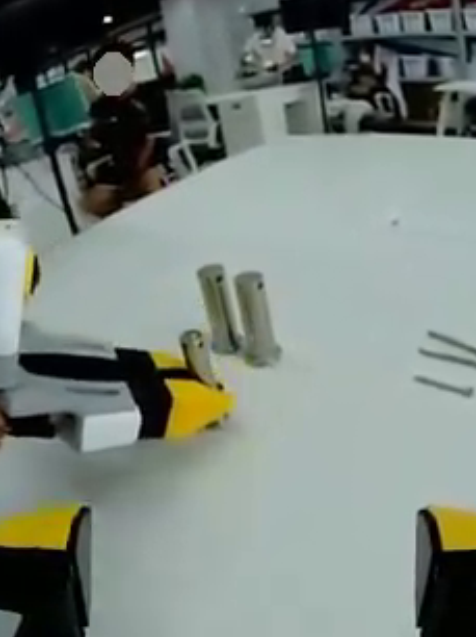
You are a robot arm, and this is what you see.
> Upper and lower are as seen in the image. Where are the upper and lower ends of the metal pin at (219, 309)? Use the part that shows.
(209, 264) and (229, 354)
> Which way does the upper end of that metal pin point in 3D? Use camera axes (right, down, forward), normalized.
x=-0.17, y=-0.85, z=-0.49
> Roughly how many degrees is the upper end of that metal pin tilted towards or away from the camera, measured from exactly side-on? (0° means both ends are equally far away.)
Towards the camera by 28°.
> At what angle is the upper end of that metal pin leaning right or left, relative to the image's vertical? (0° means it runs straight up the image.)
Left by 12°.
